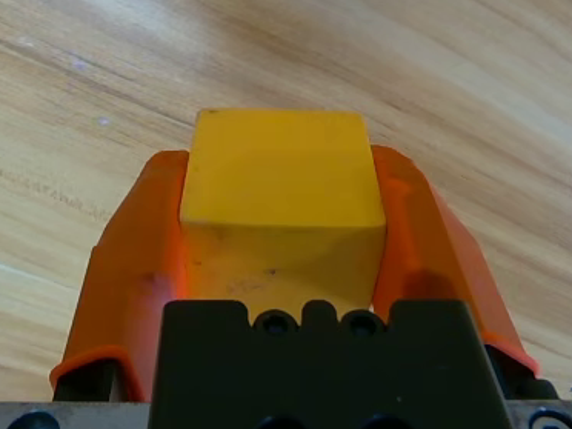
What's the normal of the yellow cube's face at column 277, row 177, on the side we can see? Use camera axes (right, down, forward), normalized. [0.01, -0.64, -0.77]
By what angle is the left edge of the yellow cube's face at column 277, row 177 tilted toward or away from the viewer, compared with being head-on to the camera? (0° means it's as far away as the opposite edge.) 0°
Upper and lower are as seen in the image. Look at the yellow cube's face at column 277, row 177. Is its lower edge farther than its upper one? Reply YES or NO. NO
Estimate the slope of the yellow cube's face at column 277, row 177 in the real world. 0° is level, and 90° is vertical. 79°
